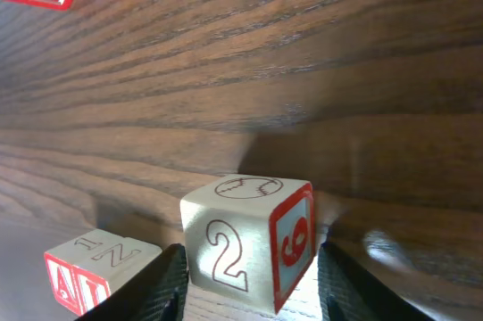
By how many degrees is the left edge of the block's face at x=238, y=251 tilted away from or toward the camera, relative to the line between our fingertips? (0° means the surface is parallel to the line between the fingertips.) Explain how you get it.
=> Normal (right, down, forward): [-0.52, 0.22, -0.82]
Line between the fingertips: [1.00, 0.01, -0.03]
Result: Away from the camera by 30°
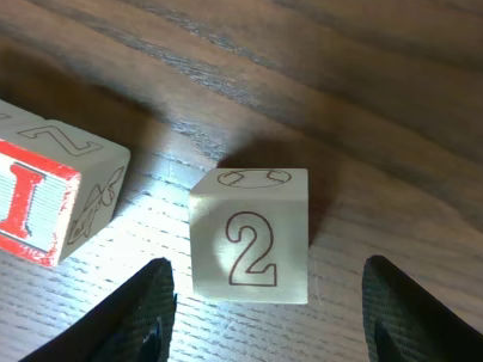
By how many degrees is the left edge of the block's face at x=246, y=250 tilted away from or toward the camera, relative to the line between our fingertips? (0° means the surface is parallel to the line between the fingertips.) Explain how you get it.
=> Normal (right, down, forward): [-0.15, 0.22, -0.96]
Line between the fingertips: [1.00, 0.01, -0.06]
Result: Away from the camera by 5°
